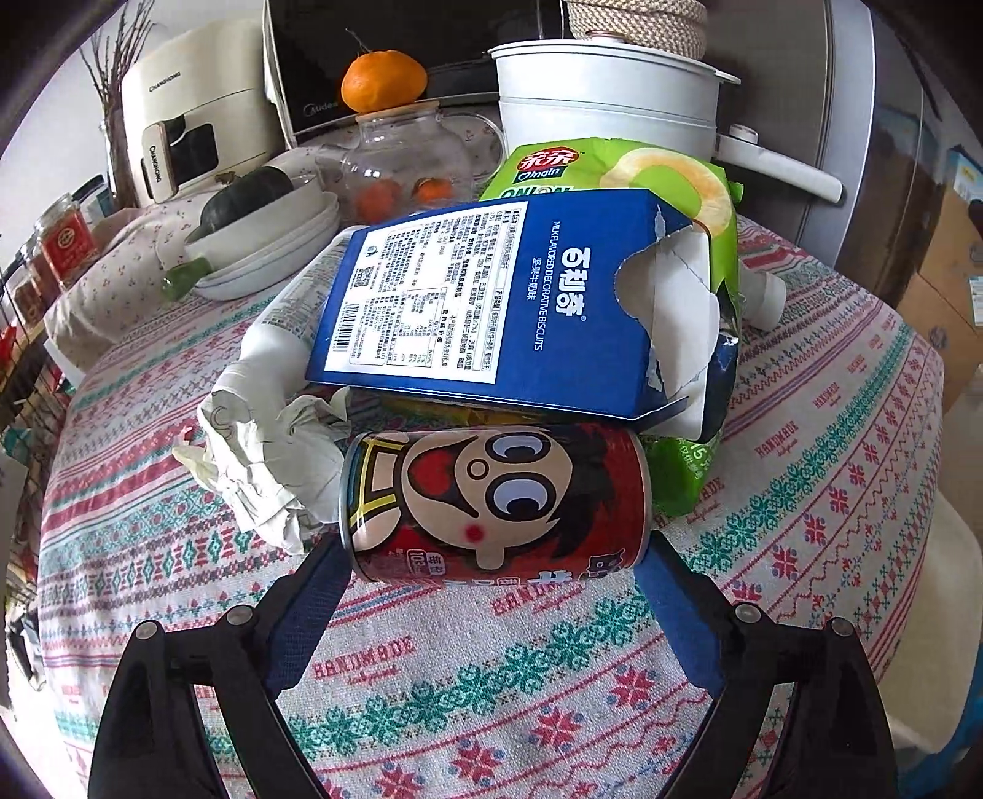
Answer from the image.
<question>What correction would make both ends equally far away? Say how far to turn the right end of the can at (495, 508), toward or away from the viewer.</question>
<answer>turn it 1 deg away from the viewer</answer>
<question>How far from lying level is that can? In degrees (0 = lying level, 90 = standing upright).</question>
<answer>2 deg</answer>
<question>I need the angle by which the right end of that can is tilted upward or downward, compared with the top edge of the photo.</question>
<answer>0 deg</answer>
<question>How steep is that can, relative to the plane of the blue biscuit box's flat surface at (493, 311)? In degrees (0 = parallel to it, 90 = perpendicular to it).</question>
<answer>25 deg</answer>
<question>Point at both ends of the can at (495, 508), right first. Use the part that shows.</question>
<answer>(651, 503) and (339, 505)</answer>
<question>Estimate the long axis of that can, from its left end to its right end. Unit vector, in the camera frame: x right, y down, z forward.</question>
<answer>x=1.00, y=-0.01, z=-0.02</answer>
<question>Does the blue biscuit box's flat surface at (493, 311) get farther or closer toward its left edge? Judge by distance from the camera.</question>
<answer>farther</answer>
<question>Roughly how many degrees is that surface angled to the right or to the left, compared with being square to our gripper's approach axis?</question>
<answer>28 deg left</answer>
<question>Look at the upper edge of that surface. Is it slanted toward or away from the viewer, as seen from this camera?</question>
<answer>away</answer>
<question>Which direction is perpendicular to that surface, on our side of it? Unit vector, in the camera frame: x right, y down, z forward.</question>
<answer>x=-0.44, y=-0.23, z=-0.87</answer>
